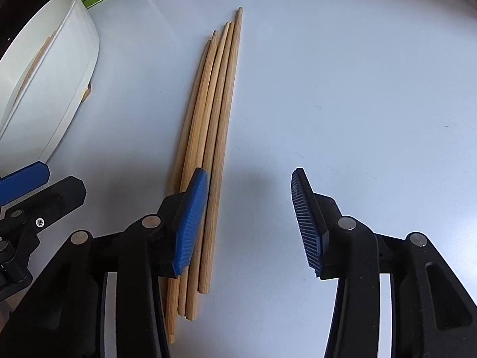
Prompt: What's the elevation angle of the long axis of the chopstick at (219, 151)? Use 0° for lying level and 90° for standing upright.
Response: 0°

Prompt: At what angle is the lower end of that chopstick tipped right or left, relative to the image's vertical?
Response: 8° left

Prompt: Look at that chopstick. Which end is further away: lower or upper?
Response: Upper

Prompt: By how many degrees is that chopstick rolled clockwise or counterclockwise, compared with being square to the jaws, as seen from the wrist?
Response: 6° clockwise

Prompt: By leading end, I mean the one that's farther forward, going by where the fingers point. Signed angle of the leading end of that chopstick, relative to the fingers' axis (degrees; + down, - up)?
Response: -50

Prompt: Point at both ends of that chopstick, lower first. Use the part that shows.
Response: (204, 293) and (241, 8)

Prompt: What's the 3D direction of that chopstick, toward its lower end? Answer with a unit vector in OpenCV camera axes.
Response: x=-0.10, y=0.97, z=-0.20

